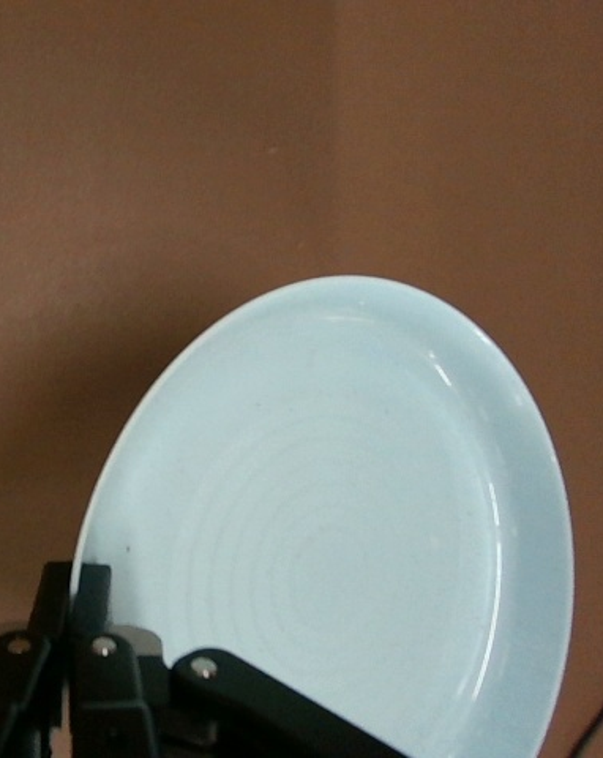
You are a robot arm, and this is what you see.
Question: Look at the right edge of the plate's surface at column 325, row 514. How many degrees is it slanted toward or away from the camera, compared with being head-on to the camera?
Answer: 37° away from the camera

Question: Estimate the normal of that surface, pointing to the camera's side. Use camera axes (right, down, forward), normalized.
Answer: (0.57, 0.04, -0.82)

